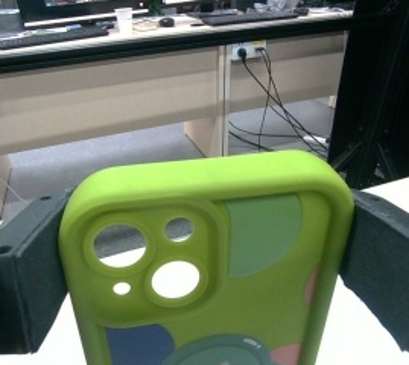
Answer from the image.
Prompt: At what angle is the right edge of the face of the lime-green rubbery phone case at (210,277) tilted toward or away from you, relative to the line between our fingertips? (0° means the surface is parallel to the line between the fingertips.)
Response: away from me by 6°

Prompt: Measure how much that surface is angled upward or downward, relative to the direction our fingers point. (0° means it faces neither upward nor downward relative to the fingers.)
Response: downward by 4°

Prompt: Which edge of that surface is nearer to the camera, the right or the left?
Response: the left edge

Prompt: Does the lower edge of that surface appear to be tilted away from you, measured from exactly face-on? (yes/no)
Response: yes

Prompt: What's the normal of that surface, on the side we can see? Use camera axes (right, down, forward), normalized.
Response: x=0.18, y=0.36, z=-0.92

